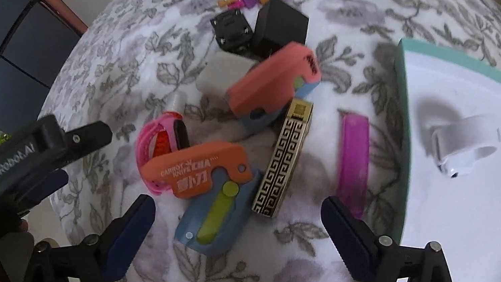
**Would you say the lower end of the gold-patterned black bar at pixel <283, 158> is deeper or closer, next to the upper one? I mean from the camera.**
Closer

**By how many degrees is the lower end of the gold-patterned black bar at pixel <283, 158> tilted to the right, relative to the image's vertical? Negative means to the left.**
-20

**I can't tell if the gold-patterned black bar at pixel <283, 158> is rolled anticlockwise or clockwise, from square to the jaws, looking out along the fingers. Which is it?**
Clockwise

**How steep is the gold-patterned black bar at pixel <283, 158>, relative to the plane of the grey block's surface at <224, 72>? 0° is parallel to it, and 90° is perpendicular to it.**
0°

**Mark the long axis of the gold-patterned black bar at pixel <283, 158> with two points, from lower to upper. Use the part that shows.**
<261, 215> and <303, 99>

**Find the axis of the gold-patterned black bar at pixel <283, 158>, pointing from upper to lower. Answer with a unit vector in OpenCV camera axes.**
(-0.37, 0.91, -0.19)

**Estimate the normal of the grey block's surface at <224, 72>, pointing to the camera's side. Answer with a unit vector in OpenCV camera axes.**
(-0.32, -0.33, -0.89)

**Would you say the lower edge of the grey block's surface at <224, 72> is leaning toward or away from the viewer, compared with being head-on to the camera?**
Toward

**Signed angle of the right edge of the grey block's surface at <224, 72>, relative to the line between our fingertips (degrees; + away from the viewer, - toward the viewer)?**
-22

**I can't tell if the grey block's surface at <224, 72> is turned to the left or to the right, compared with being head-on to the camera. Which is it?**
Left

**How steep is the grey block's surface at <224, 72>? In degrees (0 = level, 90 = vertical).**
2°

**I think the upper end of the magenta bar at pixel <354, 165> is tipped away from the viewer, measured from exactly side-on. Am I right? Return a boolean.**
True

